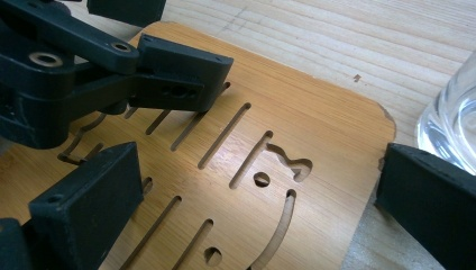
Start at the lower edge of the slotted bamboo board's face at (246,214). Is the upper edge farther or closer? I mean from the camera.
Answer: farther
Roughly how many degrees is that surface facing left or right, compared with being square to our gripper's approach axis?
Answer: left by 10°
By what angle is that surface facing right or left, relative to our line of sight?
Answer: left by 5°
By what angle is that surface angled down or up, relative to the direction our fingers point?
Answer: up by 45°
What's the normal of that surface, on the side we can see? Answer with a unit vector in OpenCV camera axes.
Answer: x=-0.11, y=-0.44, z=-0.89
